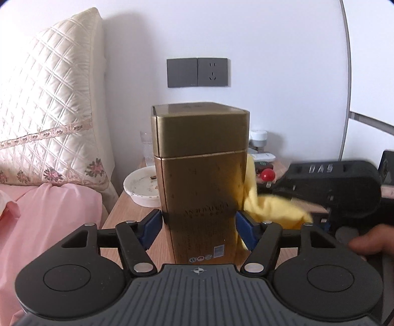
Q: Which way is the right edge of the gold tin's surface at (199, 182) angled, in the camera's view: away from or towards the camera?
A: away from the camera
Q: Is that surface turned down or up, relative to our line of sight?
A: down
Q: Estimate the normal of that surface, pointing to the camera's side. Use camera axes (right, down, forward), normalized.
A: [0.22, 0.29, -0.93]
